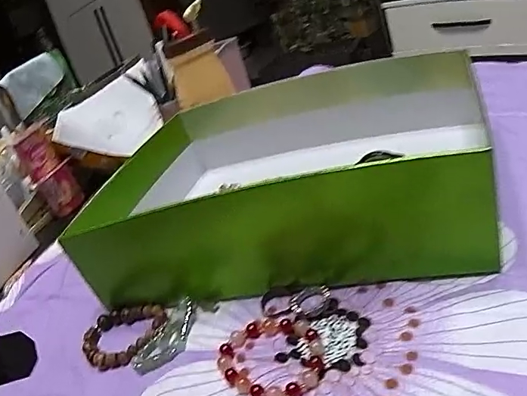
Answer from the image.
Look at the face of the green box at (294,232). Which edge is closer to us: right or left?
the right edge
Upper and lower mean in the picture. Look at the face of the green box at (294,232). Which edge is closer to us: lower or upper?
the upper edge
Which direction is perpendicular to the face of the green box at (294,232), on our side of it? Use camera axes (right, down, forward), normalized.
x=-0.27, y=0.54, z=-0.80
